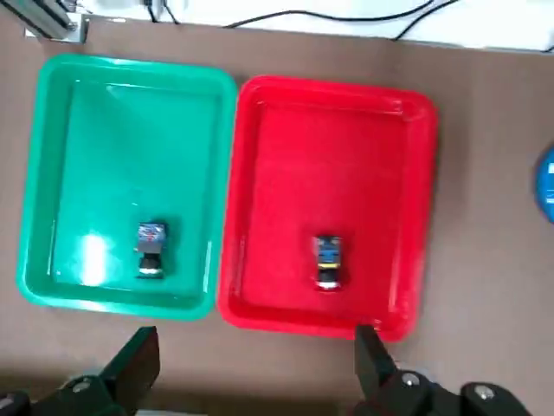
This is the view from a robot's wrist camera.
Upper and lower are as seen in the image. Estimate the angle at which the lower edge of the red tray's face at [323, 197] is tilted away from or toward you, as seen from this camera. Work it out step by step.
Normal (right, down, forward): x=0.00, y=-0.01, z=-1.00
Result: Toward by 3 degrees

